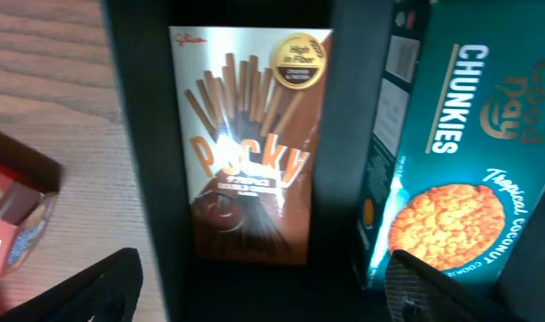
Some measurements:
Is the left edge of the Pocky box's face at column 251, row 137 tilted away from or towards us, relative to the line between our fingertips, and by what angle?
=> Away by 4 deg
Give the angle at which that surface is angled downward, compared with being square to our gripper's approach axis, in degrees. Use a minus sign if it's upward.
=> 1
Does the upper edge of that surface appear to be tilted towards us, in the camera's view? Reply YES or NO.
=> YES
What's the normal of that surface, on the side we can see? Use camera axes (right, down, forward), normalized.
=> [-0.04, 0.45, -0.89]
